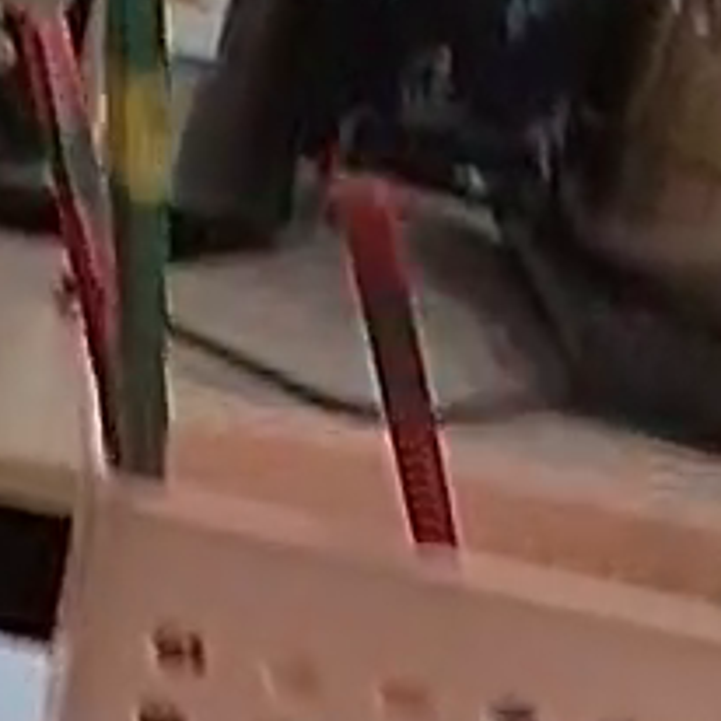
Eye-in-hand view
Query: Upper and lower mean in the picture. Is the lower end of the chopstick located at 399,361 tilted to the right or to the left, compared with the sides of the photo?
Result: to the right
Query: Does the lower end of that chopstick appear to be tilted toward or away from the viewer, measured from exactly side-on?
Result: away from the viewer
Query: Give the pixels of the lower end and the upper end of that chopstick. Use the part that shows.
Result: 437,553 and 358,170
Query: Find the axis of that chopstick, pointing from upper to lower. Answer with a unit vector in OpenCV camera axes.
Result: [0.17, 0.83, 0.53]
